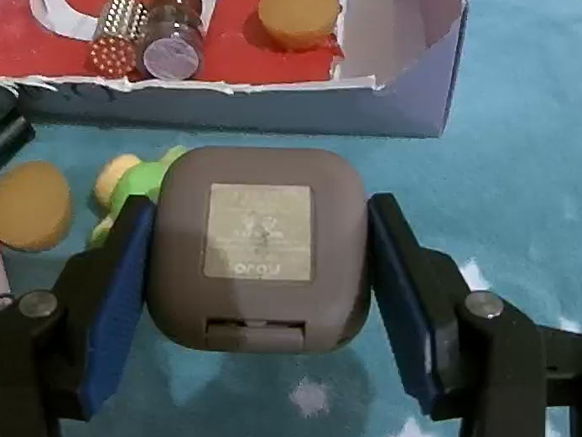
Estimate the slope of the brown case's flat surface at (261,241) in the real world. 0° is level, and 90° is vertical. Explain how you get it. Normal (right, down, forward): (0.02, -0.28, -0.96)
Up: (-0.07, -0.46, -0.88)
Result: 13°.
